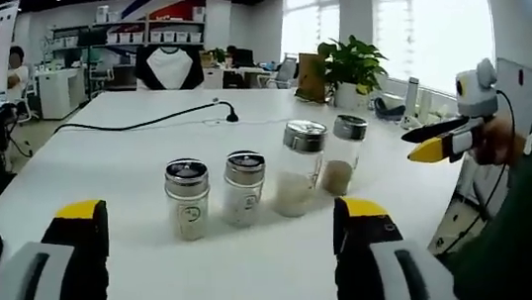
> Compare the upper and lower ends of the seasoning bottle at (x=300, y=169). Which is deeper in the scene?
The lower end.
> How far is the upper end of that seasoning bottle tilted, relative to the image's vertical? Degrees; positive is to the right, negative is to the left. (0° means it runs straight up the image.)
11
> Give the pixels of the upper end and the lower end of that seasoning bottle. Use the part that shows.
(x=308, y=120) and (x=289, y=217)
